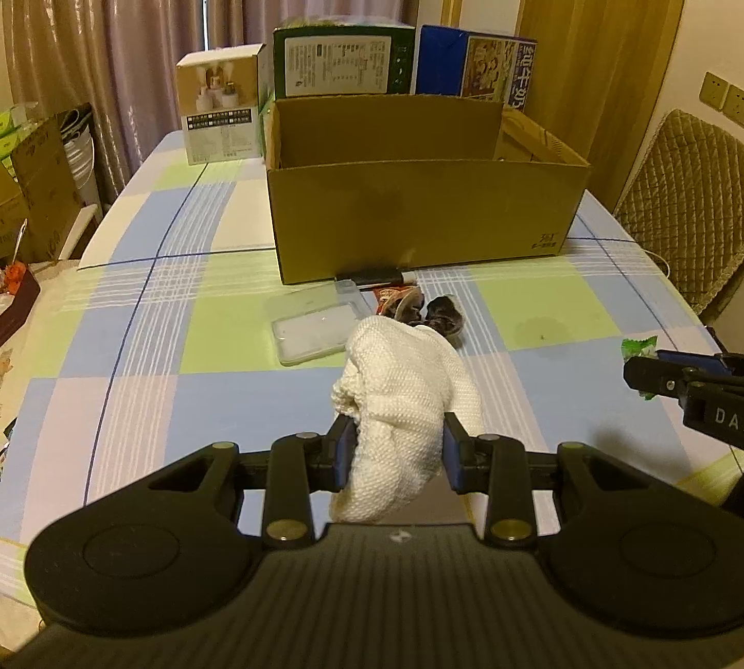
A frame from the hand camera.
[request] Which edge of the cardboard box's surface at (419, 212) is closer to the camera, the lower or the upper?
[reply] Upper.
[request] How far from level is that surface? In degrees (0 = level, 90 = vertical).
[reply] 88 degrees.
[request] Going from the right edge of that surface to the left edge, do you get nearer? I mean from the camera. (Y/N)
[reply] Y
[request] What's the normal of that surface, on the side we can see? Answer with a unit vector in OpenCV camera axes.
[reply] [0.22, 0.77, -0.60]
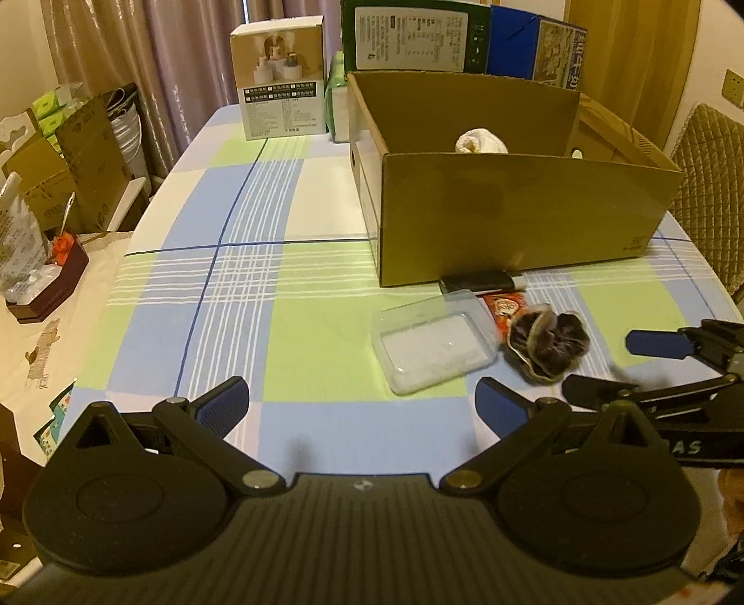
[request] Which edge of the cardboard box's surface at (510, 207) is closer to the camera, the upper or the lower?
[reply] Upper.
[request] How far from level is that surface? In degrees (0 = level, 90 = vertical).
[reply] 89 degrees.
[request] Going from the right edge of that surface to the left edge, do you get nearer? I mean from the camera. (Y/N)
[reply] Y
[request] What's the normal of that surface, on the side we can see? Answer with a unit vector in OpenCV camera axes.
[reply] [0.15, 0.79, -0.59]
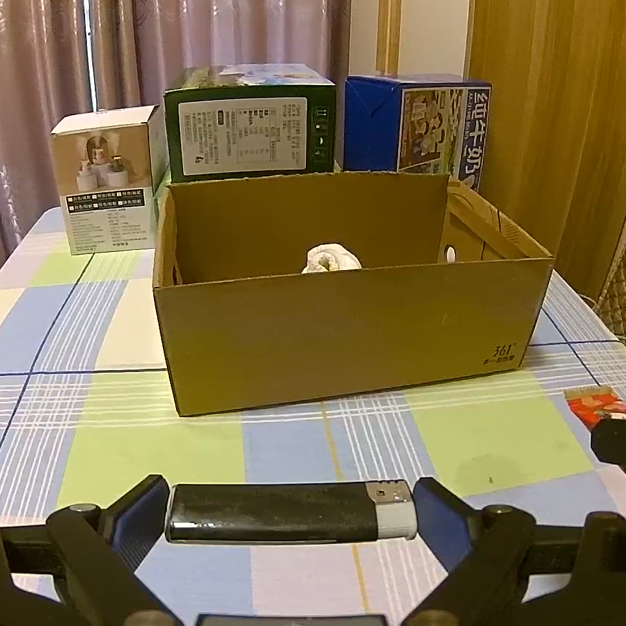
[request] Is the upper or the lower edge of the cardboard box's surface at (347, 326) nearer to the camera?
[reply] Upper.
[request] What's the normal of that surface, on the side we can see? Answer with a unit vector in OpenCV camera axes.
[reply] [0.23, 0.57, -0.79]
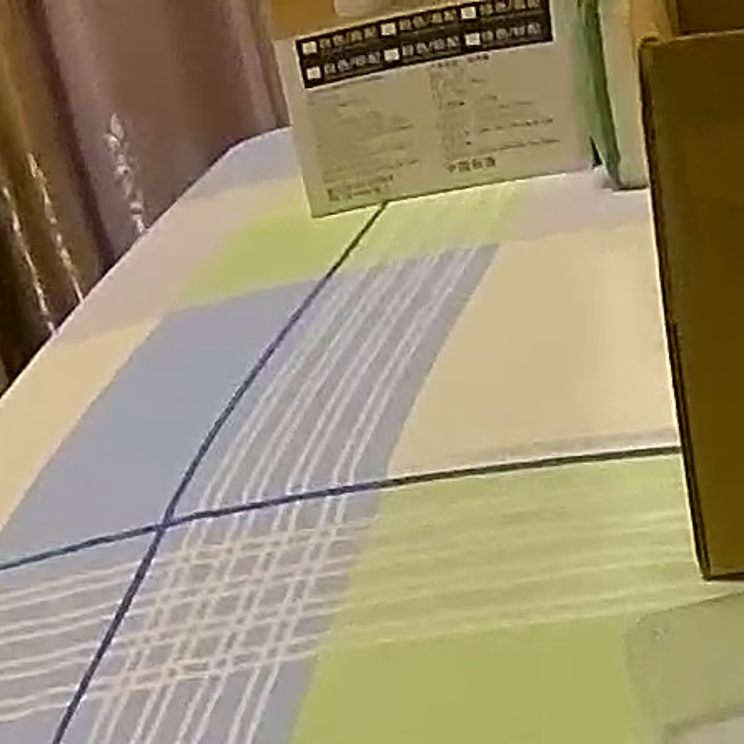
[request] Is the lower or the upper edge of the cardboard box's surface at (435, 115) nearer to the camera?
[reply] Upper.
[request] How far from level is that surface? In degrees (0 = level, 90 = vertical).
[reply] 90 degrees.
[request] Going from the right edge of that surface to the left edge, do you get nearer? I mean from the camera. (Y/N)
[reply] N
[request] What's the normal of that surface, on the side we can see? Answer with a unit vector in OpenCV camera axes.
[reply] [-0.21, 0.46, -0.86]
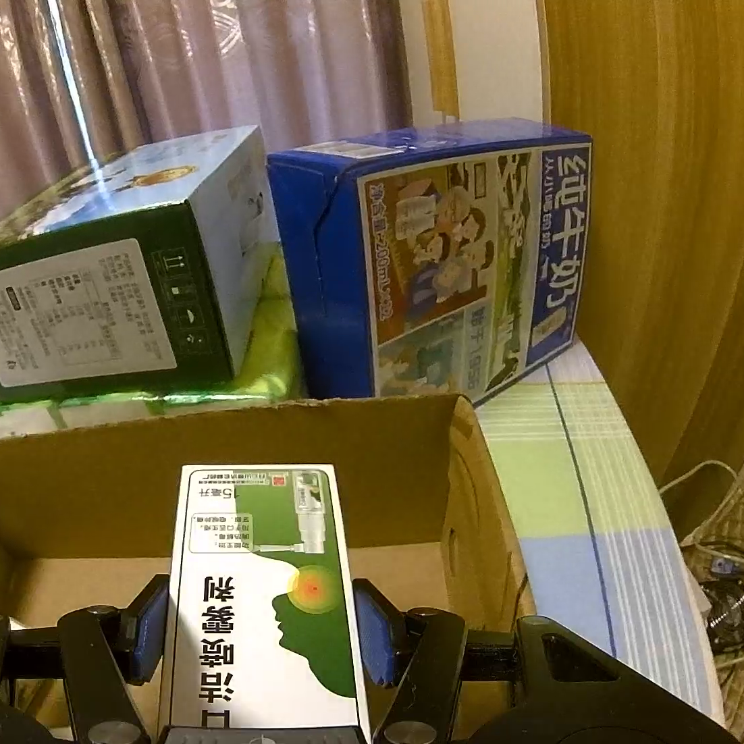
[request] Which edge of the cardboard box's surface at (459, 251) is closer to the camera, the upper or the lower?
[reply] Upper.
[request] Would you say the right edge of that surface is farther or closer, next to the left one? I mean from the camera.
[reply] Farther.
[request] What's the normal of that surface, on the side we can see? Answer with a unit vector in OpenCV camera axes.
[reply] [0.62, 0.42, -0.66]
